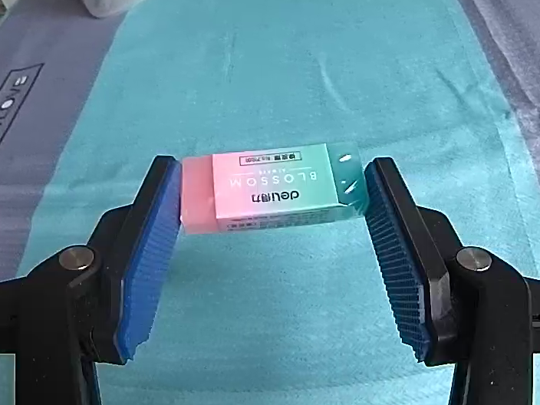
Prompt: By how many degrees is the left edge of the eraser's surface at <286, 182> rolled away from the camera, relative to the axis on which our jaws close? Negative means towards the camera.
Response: 1

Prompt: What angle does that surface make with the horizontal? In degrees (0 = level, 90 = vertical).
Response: 17 degrees

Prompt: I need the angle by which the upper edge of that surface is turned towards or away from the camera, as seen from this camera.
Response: 26 degrees away

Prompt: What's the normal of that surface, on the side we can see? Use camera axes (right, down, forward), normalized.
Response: [-0.01, -0.41, -0.91]

